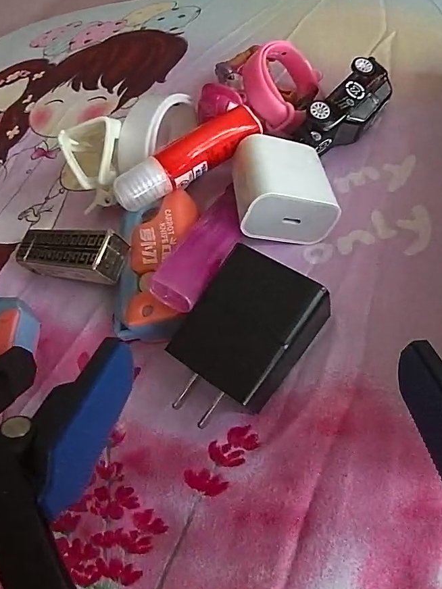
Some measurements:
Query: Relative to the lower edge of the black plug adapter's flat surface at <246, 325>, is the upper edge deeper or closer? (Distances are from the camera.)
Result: deeper
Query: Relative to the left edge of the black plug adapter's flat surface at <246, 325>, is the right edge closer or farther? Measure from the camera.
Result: closer
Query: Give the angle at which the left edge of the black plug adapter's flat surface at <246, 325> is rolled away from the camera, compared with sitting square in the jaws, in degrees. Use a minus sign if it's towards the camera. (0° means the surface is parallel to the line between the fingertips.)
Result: 11
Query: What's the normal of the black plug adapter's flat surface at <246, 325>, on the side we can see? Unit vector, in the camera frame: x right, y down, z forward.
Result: x=-0.27, y=-0.36, z=-0.90
